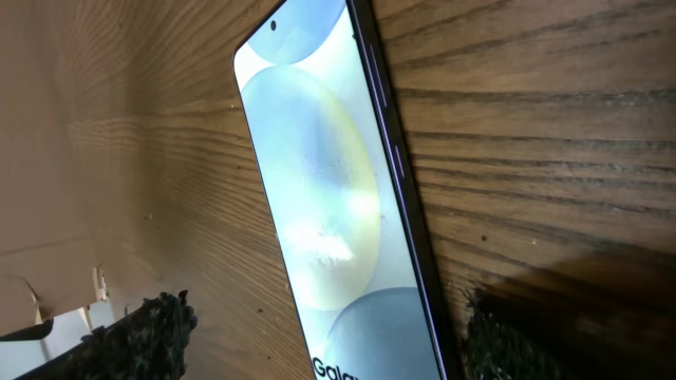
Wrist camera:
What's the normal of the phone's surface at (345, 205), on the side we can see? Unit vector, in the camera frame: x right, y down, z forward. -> (-0.69, 0.22, -0.69)
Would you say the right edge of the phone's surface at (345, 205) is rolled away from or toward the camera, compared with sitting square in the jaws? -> toward
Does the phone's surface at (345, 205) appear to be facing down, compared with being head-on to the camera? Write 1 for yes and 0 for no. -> 1
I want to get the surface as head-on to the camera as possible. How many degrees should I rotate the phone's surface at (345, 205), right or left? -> turn it right by 44 degrees
